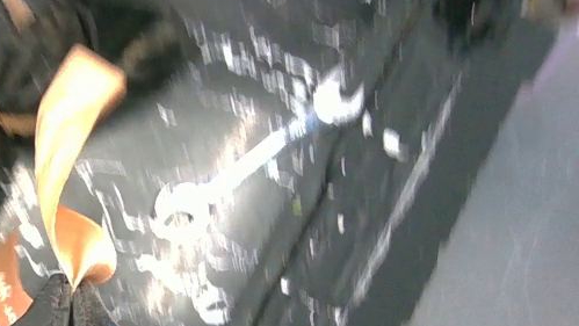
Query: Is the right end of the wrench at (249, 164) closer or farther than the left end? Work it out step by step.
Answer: Ends: right (361, 87); left (152, 230)
Axis, left to right (right, down, forward): x=0.71, y=-0.52, z=0.47
Result: Farther
